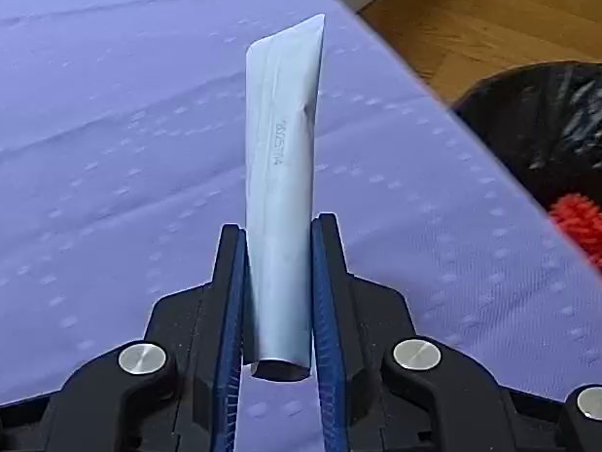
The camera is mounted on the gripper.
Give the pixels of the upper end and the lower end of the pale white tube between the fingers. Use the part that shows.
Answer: (x=284, y=15) and (x=277, y=380)
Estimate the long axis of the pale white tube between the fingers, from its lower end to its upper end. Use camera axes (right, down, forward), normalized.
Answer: [0.00, -0.84, 0.54]
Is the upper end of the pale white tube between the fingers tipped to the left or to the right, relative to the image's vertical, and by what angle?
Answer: to the right by 1 deg
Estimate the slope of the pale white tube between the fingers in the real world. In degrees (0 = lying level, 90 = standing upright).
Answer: 5 deg
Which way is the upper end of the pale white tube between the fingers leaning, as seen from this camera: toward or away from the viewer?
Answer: away from the viewer
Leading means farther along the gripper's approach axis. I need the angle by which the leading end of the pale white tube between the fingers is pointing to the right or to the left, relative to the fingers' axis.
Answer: to the right by 2 deg
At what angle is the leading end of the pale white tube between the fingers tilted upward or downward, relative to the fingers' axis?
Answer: upward by 29 deg
